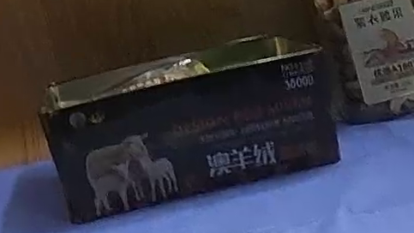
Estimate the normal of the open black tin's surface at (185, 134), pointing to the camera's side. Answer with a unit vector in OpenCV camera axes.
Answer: [0.20, 0.20, -0.96]
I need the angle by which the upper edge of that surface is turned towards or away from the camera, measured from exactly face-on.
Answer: Towards the camera by 13 degrees.
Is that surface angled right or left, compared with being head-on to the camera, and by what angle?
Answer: Right by 10 degrees.
